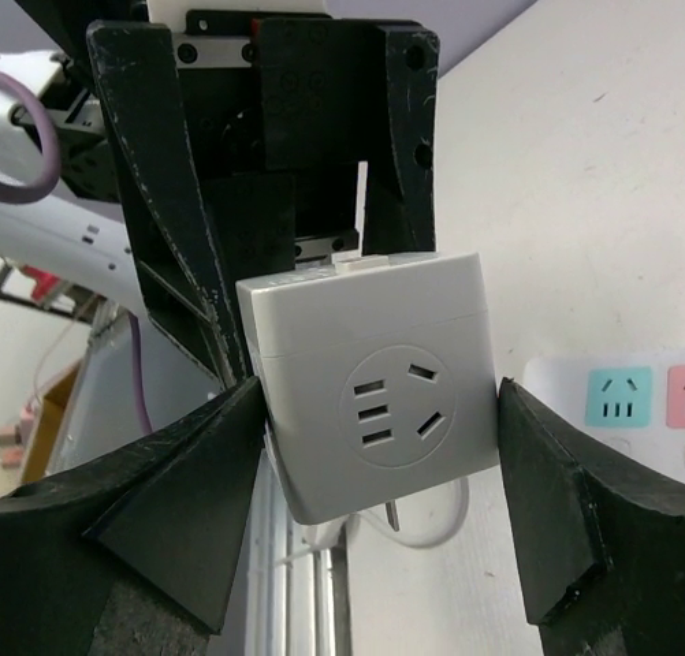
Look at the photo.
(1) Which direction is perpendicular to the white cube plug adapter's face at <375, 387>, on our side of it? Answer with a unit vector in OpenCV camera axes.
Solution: x=0.17, y=0.12, z=-0.98
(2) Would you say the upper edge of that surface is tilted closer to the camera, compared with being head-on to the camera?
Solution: yes
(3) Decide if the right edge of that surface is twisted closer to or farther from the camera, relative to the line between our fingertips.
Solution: farther from the camera
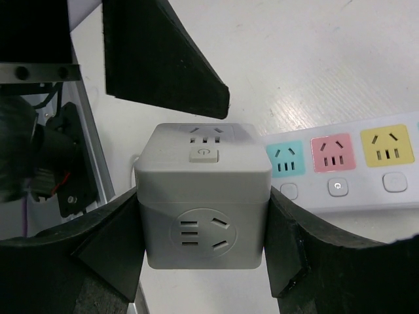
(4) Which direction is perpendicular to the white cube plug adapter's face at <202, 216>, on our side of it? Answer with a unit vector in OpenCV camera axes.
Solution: x=-0.03, y=0.40, z=-0.91
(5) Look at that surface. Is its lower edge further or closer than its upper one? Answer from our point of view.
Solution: further
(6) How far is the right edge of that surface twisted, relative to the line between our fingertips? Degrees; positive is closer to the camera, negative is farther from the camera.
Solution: 0
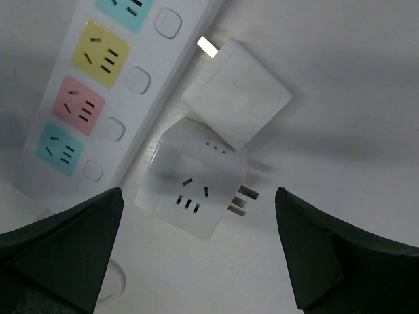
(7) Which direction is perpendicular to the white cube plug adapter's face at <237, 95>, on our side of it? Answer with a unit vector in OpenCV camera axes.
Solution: x=-0.13, y=0.32, z=-0.94
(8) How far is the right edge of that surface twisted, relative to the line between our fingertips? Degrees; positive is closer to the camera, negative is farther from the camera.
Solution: 7
